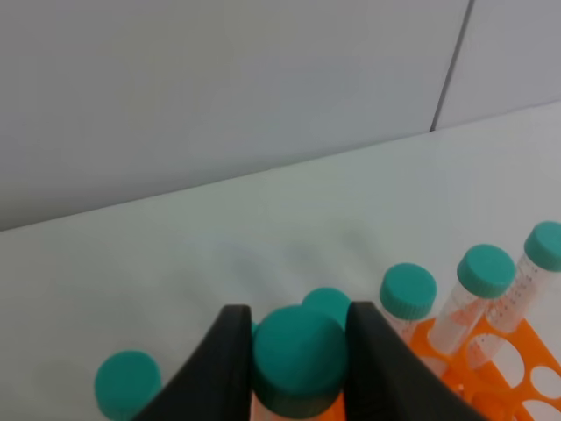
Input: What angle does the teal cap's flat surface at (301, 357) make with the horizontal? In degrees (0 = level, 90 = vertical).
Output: 2°
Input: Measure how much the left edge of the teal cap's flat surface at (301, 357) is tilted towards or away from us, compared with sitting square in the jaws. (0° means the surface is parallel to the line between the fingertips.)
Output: 7° towards
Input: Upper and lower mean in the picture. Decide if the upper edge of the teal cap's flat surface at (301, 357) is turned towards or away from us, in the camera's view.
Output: away
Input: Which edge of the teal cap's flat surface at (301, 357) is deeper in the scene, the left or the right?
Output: right
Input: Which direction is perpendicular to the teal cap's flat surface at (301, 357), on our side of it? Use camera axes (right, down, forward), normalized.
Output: x=0.10, y=-0.69, z=-0.71
